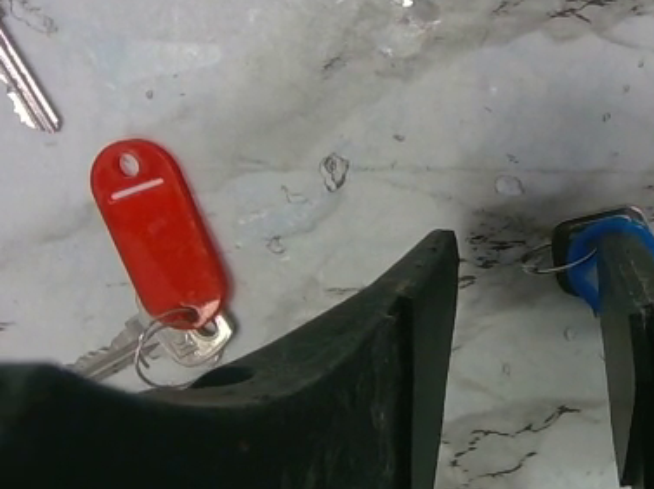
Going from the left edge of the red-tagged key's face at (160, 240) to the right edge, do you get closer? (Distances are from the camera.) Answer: yes
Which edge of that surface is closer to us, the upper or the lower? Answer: the upper edge
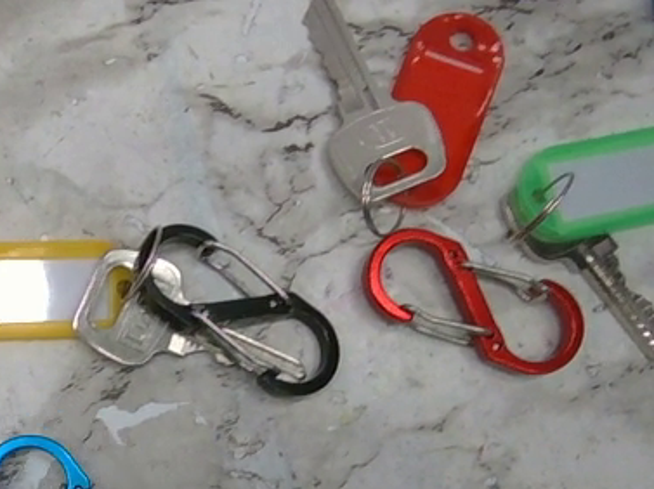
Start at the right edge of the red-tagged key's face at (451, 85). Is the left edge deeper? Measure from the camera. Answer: no
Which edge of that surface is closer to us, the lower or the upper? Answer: the lower edge
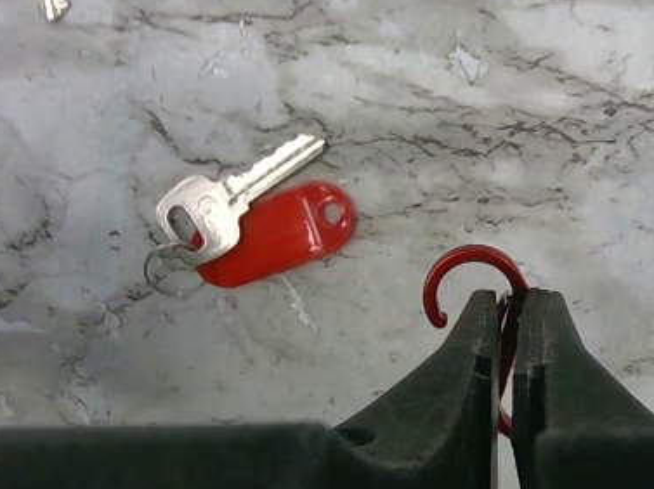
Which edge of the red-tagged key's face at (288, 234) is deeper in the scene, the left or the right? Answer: the left edge
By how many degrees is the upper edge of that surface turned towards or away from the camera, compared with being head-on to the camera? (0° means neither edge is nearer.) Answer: 3 degrees towards the camera
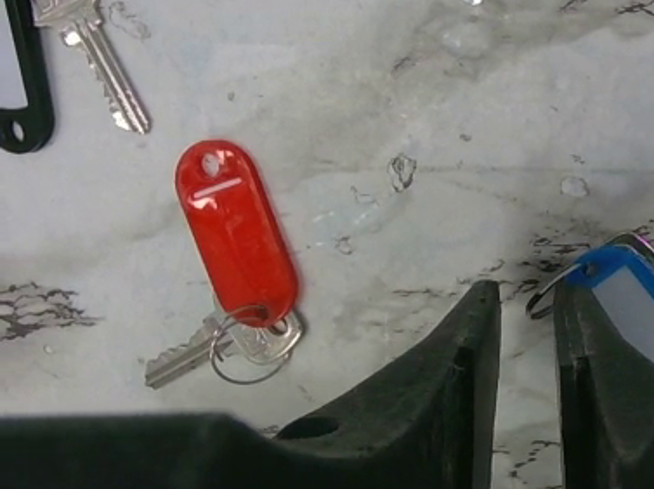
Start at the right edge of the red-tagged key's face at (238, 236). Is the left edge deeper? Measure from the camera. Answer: yes
